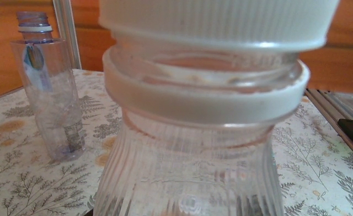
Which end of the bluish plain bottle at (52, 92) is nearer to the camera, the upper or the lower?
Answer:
the upper end
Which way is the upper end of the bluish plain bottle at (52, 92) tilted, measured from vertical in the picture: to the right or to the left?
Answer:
to the left
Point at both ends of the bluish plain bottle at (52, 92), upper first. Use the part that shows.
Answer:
(29, 11) and (71, 159)
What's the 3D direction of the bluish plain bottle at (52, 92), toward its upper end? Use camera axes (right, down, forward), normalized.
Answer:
x=0.00, y=-0.93, z=-0.37
